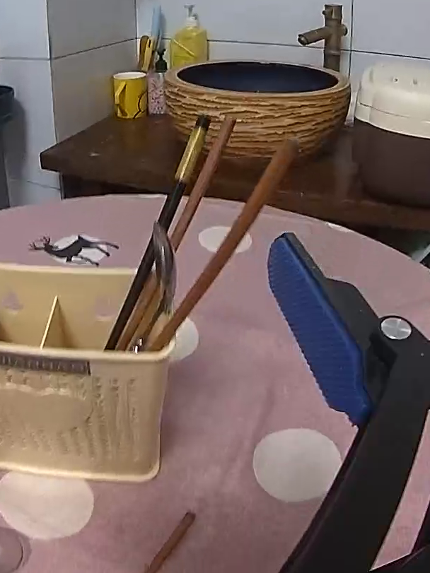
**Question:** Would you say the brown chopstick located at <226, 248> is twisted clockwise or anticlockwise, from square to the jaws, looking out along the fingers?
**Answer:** clockwise

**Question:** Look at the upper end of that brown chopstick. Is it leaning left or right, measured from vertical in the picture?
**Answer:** right

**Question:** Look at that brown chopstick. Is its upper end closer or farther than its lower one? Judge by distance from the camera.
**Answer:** closer

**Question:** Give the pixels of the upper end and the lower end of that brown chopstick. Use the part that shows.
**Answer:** <293, 139> and <151, 352>

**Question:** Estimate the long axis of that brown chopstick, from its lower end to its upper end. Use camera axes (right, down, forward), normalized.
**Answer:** x=0.50, y=-0.72, z=-0.49

